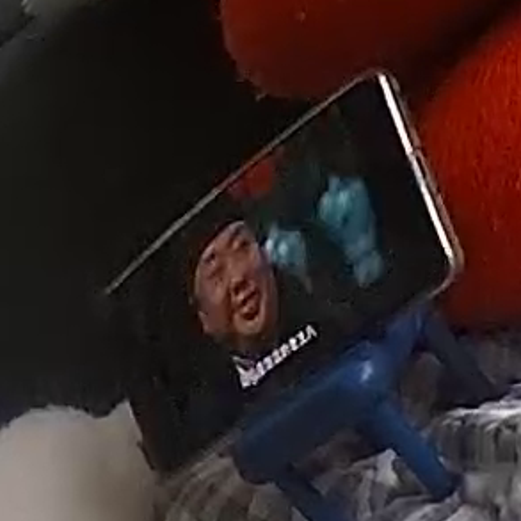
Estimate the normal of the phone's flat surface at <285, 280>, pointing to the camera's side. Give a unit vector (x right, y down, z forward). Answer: [-0.65, 0.09, -0.75]
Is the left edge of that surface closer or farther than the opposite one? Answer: Farther
